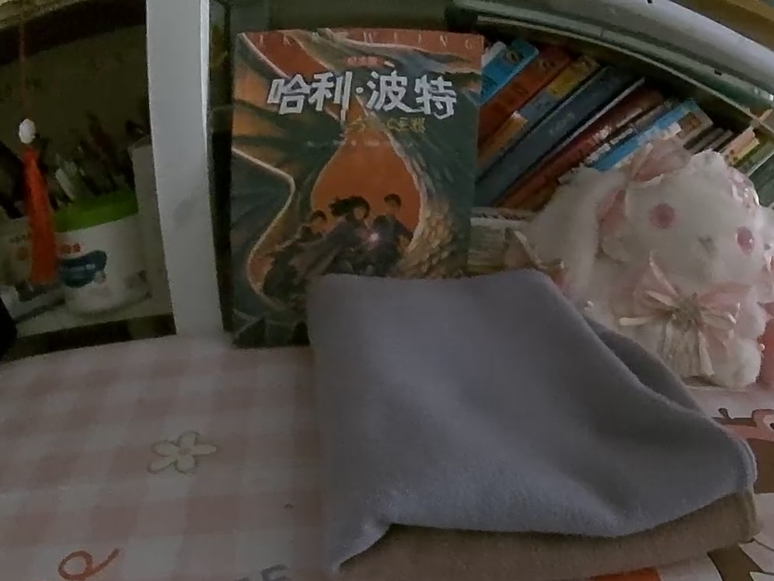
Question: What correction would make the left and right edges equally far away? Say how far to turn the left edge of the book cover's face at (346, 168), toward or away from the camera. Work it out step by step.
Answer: Normal (right, down, forward): (-0.10, 0.12, -0.99)
Result: turn it toward the camera by 9 deg

